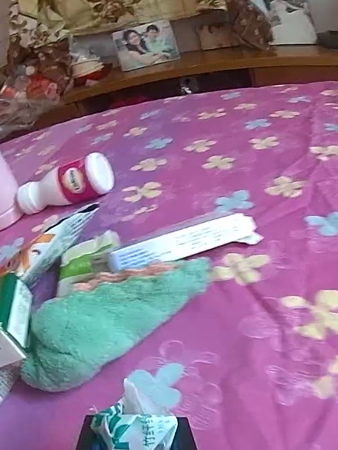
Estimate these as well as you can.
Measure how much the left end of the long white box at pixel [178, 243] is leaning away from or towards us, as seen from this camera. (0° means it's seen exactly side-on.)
towards us by 36°
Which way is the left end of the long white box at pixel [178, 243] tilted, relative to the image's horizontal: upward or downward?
downward
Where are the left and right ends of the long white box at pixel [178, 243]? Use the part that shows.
[101, 268] and [256, 220]
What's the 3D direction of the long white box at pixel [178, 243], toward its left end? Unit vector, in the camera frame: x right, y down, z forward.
x=-0.80, y=0.23, z=-0.55
